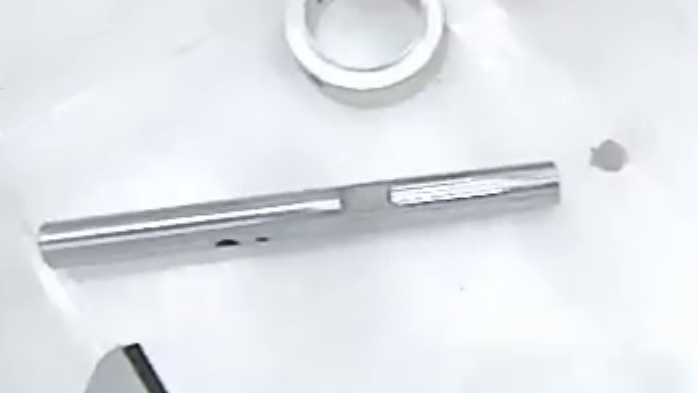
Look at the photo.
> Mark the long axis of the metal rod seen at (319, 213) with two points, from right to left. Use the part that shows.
(560, 181) and (38, 250)
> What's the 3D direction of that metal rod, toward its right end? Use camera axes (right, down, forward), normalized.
[0.98, -0.13, -0.11]
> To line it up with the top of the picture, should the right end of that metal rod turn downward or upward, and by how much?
Turn it 8° downward
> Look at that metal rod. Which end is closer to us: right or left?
The right end
